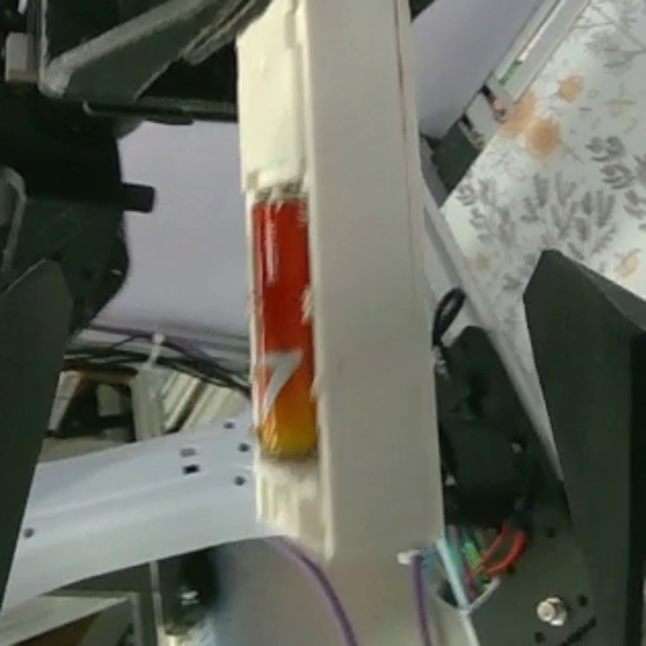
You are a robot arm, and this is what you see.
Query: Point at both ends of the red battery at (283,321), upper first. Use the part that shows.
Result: (276,189) and (290,459)
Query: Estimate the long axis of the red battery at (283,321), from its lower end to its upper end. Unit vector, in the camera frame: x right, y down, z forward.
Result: (-0.06, -1.00, 0.02)
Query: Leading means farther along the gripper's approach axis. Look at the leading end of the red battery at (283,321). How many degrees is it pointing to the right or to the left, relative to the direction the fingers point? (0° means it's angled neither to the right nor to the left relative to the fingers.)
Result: Left by 3°.
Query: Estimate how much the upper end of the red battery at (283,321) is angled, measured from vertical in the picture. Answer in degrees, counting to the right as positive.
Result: -3
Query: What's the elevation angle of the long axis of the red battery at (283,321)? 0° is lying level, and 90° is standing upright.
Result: 11°.
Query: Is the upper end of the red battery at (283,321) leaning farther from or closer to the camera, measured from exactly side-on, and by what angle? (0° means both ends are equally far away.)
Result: Farther by 1°.
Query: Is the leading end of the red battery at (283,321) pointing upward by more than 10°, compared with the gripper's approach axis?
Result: Yes.
